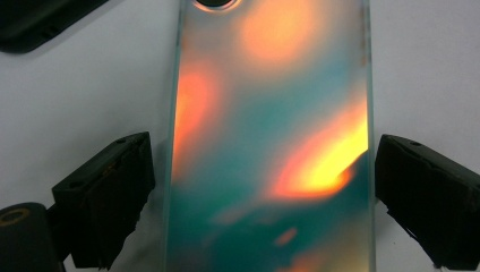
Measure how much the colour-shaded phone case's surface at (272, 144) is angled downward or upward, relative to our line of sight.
9 deg upward
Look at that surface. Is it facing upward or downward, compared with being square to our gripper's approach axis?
upward
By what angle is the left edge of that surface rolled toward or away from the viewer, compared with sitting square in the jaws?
0 deg
